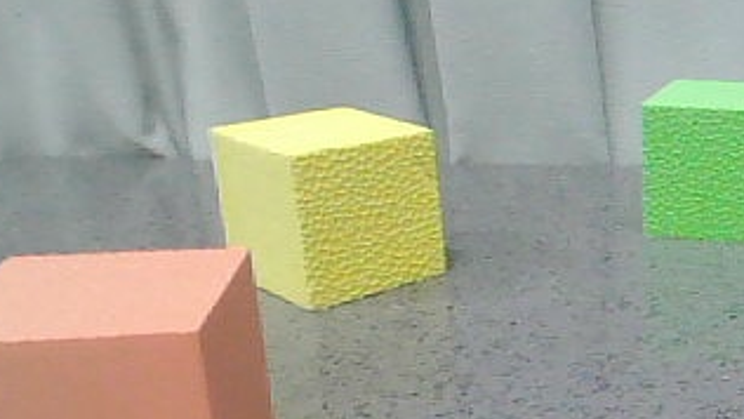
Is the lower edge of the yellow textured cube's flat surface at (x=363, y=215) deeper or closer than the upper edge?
Deeper.
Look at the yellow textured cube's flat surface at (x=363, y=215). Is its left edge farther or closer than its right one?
Closer.
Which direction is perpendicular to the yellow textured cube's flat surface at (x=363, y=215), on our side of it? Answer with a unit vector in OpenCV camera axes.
x=0.52, y=0.20, z=-0.83
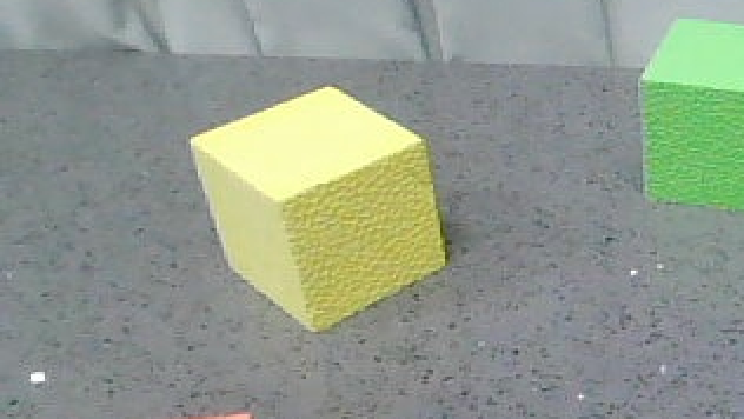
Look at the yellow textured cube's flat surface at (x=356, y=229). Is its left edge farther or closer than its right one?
Closer.
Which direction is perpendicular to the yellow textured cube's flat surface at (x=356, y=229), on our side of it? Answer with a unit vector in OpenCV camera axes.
x=0.54, y=0.37, z=-0.75
